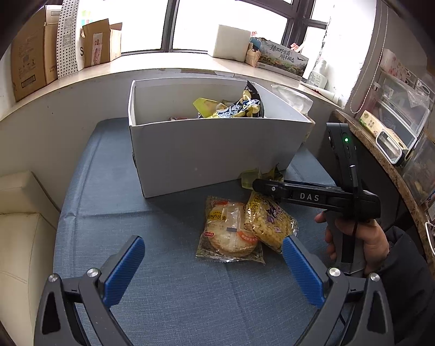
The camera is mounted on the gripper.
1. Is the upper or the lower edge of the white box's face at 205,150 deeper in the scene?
The lower edge.
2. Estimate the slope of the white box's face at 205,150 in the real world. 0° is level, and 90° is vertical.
90°.
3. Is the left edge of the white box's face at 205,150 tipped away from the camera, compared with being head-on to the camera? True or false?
False.
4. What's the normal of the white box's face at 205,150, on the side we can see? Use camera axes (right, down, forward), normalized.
(0.39, 0.70, -0.60)
